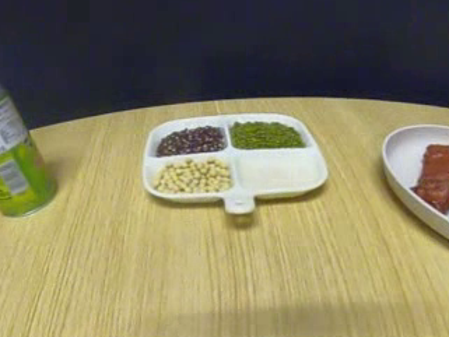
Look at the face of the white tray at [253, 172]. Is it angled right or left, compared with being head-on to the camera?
left
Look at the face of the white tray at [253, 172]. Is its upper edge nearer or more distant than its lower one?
more distant
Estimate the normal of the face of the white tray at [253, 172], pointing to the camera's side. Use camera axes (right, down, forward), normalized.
[-0.16, -0.83, -0.53]
